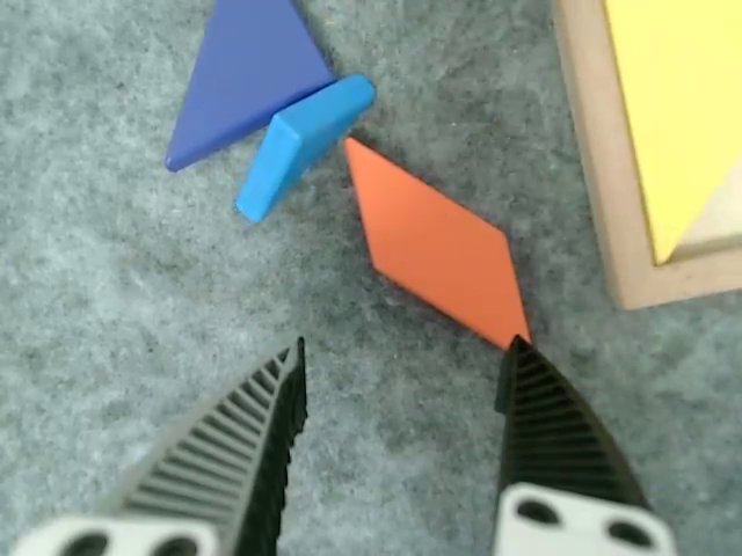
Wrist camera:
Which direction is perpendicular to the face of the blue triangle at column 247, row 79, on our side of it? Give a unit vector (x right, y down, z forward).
x=0.05, y=0.01, z=-1.00
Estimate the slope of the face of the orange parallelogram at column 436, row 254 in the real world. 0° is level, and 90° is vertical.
2°
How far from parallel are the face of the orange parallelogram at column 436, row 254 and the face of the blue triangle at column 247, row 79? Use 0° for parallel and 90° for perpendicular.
4°
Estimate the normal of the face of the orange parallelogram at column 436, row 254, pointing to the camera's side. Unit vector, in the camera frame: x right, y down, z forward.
x=-0.01, y=0.02, z=-1.00
